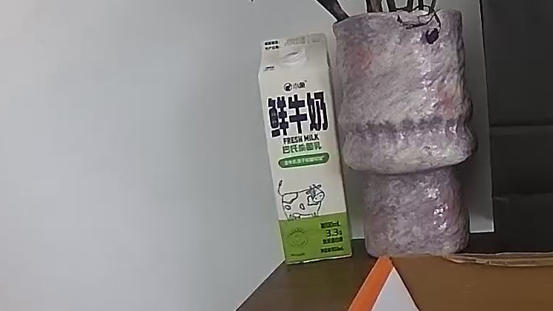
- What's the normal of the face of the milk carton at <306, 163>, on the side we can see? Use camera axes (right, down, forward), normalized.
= x=-0.16, y=0.14, z=-0.98
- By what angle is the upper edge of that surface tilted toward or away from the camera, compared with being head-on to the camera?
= 9 deg toward
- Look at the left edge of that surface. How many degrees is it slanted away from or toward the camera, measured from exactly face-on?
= 6 deg away
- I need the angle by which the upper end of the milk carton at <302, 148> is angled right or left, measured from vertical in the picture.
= 7 deg left
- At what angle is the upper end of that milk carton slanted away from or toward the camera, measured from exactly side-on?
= 6 deg toward
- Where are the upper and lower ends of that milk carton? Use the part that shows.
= <291, 36> and <318, 260>
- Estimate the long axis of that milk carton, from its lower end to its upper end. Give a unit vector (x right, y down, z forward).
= x=-0.14, y=-0.98, z=-0.11
